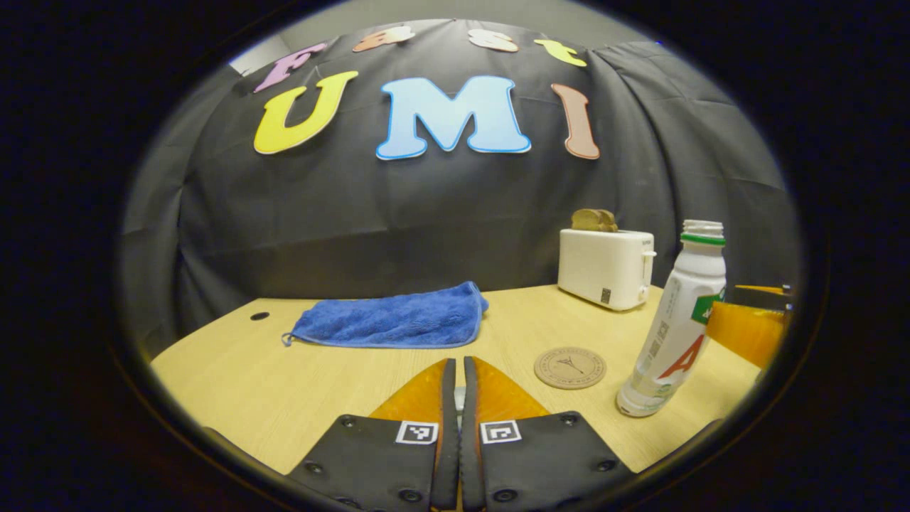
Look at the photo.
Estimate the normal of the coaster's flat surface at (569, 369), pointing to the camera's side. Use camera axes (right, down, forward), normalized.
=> (-0.09, -0.99, -0.13)
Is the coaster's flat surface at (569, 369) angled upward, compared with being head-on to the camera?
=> yep
